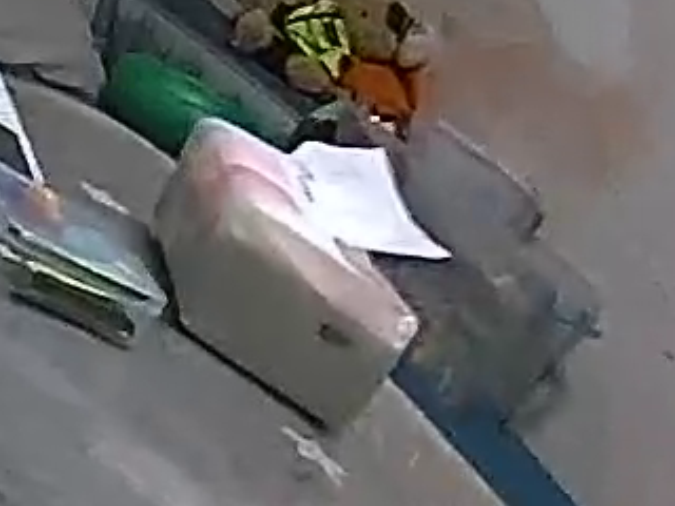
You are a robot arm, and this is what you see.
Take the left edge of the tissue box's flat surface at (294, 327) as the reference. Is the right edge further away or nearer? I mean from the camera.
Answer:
Further away.
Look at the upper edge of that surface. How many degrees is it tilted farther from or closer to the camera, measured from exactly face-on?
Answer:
Closer to the camera by 18°.
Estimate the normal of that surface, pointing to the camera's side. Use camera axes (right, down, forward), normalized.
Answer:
[0.24, 0.26, -0.94]
